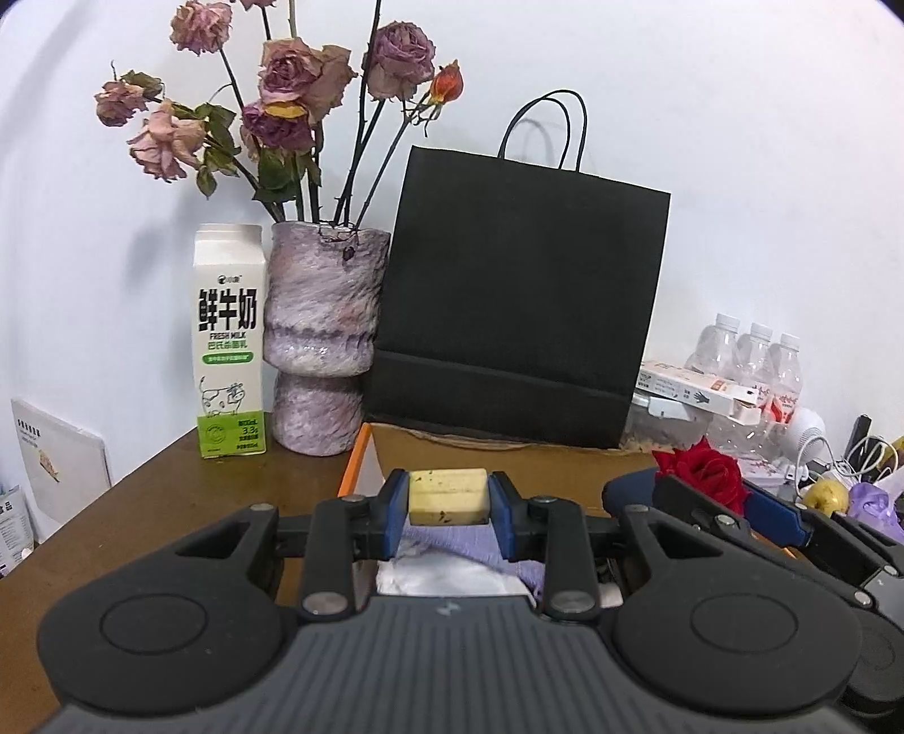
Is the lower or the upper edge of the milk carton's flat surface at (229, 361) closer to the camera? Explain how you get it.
Normal (right, down, forward): x=0.54, y=0.28, z=-0.79
Result: Upper.

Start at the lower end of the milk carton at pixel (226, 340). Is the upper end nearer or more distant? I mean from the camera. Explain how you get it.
Ends: upper (230, 224); lower (234, 455)
Axis, lower to upper (right, down, forward): x=0.10, y=-0.96, z=-0.25
Result: Nearer.

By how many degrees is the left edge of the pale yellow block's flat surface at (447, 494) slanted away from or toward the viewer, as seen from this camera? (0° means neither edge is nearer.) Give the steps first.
Normal (right, down, forward): x=-0.03, y=-0.86, z=-0.50
Result: 3° away.

